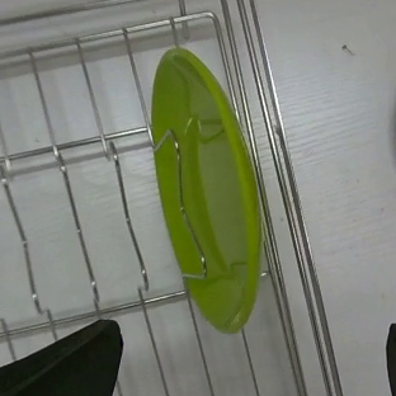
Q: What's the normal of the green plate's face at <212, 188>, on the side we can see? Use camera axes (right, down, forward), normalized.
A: [-0.95, 0.18, -0.26]
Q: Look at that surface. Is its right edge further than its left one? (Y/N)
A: N
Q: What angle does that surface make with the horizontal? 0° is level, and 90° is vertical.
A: 72 deg
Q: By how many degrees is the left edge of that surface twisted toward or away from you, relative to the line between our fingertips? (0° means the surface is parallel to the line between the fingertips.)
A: 64 deg away
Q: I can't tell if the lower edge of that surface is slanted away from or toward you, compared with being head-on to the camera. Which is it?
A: Away
